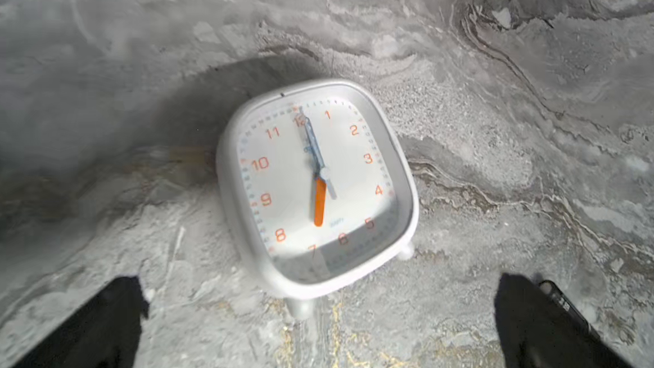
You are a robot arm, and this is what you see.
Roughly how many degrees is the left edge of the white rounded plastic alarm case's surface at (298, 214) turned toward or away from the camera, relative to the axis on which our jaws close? Toward by 20°
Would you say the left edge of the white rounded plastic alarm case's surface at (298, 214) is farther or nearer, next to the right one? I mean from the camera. Nearer
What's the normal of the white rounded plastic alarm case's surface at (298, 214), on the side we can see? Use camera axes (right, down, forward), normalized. [0.36, -0.17, -0.92]
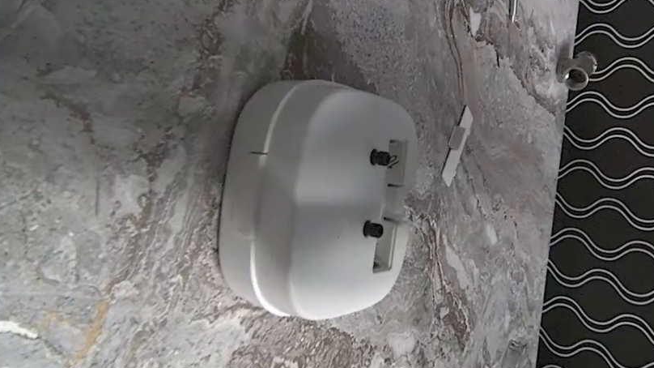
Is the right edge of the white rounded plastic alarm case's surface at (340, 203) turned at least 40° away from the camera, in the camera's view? Yes
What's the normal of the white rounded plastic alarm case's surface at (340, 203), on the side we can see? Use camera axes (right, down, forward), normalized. [0.78, 0.10, -0.61]
